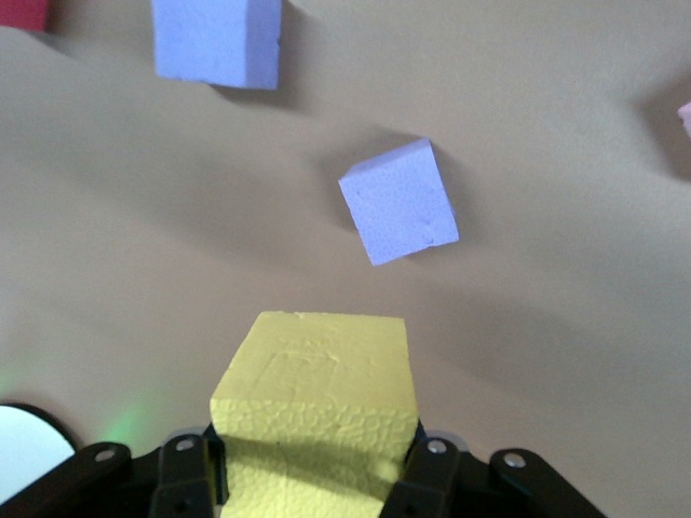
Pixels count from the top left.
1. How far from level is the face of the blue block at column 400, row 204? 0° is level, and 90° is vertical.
1 deg.
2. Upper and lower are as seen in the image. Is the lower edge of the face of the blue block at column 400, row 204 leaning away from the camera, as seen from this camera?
Yep.
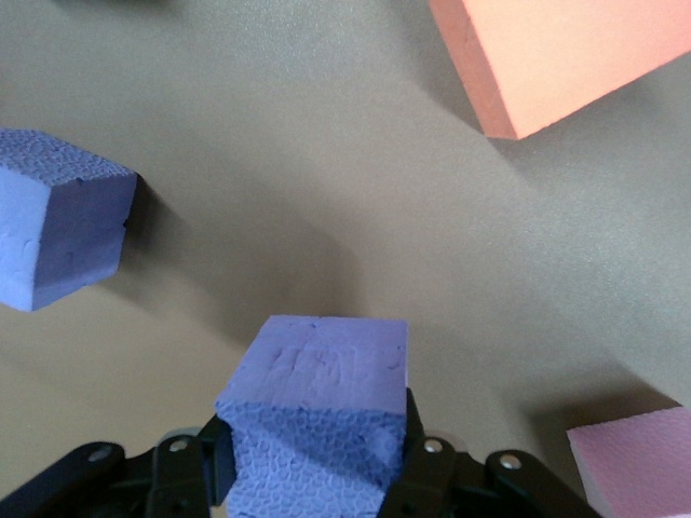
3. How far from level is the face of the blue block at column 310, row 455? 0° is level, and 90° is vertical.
3 deg.
